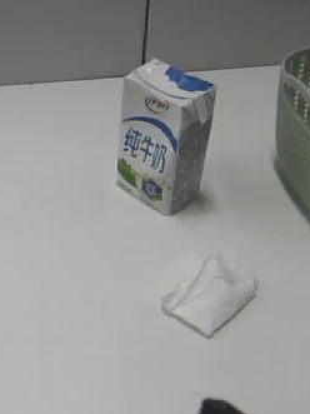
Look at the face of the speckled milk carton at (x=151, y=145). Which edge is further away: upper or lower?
lower
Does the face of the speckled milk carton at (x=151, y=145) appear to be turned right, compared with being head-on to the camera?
nope
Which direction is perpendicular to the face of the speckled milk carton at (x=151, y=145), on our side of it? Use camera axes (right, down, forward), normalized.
x=-0.68, y=0.50, z=-0.54
